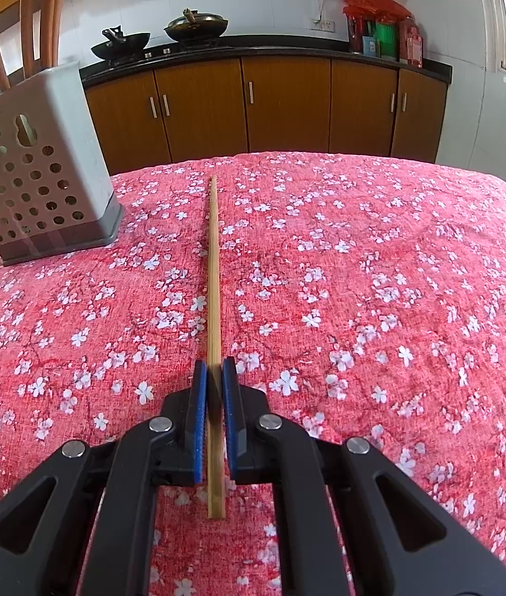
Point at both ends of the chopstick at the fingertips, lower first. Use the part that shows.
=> (215,518) and (213,175)
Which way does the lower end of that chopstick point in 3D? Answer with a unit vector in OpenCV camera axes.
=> x=0.09, y=0.77, z=-0.63
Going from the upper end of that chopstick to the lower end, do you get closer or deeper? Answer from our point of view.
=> closer
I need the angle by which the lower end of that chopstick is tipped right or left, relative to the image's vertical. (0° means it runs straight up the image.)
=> 0°
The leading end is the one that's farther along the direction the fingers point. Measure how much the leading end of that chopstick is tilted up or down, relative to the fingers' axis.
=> 36° up
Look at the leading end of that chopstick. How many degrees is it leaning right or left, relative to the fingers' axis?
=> 0°
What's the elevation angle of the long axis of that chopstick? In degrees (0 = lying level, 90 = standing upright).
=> 2°
